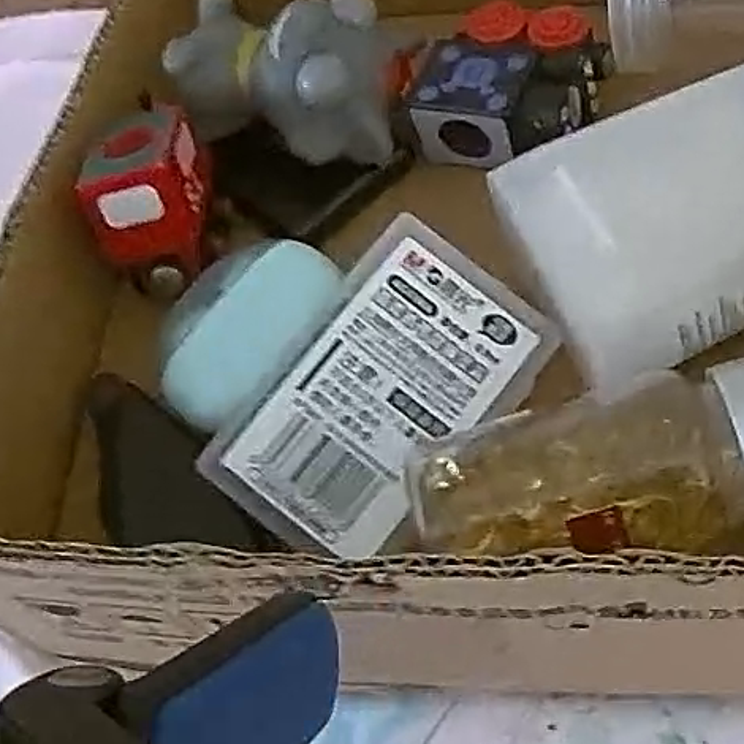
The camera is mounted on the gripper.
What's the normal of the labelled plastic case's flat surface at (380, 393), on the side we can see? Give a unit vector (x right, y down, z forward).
x=0.02, y=-0.24, z=-0.97
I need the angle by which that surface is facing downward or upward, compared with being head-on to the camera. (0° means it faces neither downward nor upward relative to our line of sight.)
13 degrees up
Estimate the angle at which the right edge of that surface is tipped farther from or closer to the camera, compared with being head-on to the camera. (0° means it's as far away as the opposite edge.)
2 degrees farther
